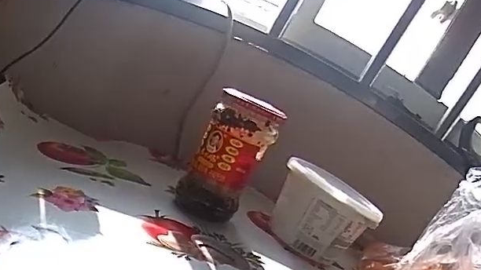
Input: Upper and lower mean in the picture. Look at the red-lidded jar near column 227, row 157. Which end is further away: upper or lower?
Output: Lower.
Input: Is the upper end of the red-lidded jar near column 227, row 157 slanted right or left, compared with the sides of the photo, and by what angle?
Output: Right by 28 deg.
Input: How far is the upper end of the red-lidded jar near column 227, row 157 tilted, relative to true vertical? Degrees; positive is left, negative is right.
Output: -1
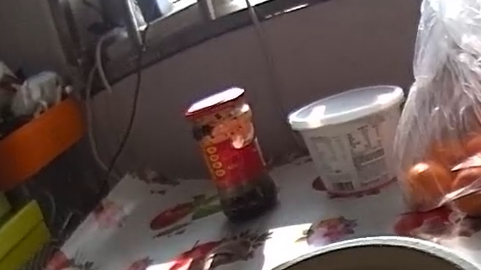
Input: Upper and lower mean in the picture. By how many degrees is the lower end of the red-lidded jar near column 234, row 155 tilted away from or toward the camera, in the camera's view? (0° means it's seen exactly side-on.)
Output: Away by 15 deg.
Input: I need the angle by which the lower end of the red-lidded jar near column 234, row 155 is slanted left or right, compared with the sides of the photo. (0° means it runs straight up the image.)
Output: Right by 20 deg.
